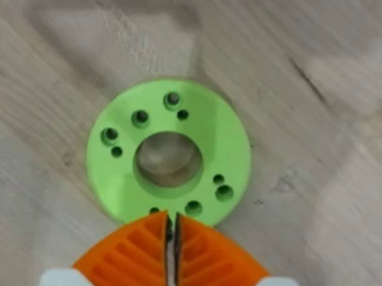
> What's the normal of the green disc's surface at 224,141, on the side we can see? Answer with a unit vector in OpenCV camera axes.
x=0.01, y=0.26, z=-0.97
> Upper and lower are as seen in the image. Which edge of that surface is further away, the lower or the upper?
The lower edge
